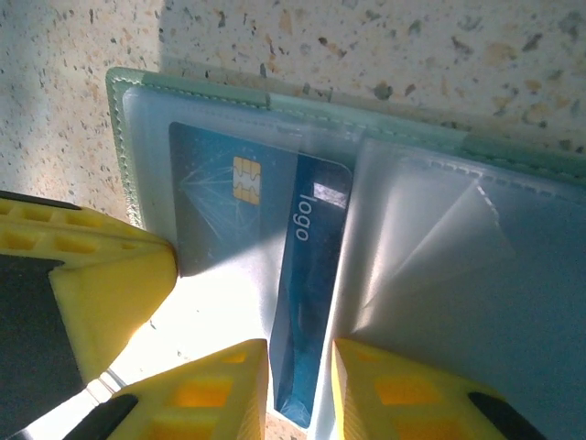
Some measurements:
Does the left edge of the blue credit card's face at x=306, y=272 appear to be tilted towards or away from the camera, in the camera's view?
away
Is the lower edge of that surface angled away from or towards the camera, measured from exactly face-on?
away
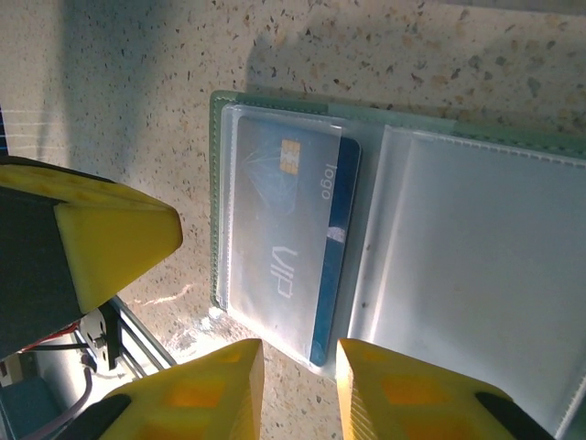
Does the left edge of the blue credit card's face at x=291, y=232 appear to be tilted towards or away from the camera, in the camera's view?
away
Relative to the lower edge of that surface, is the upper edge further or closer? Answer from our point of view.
closer
